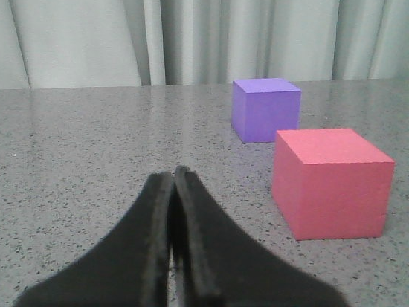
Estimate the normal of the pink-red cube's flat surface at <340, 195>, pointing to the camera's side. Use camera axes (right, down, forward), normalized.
(0.08, 0.42, -0.90)
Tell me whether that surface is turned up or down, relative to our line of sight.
Down.
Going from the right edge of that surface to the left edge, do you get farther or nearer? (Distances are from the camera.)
Nearer.
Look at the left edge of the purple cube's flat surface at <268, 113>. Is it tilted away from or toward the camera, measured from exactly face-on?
Toward the camera.
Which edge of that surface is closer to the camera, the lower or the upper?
The upper edge.
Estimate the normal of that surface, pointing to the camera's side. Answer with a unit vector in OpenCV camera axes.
(0.15, 0.44, -0.88)
